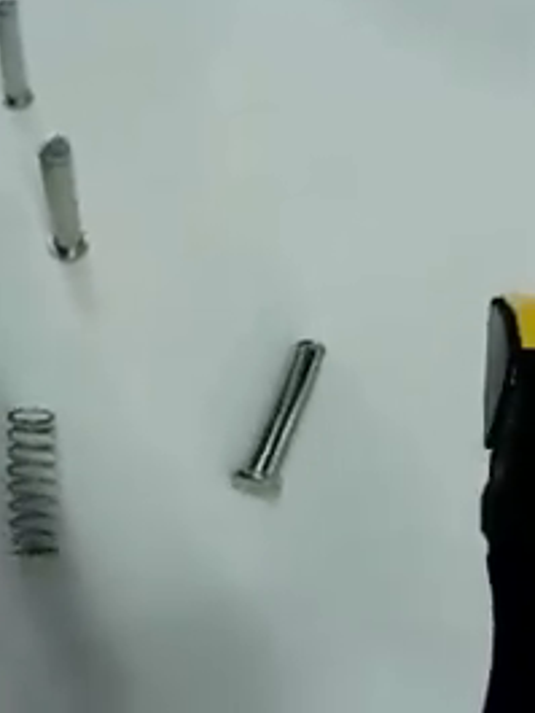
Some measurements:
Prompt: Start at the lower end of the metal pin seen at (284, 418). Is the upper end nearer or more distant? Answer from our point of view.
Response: more distant

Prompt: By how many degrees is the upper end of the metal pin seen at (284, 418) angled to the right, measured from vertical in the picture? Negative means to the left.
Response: 22

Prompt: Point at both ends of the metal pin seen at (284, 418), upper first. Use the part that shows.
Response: (313, 341) and (253, 494)

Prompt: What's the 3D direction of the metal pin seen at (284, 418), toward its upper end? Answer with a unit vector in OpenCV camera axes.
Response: [0.33, -0.85, 0.41]

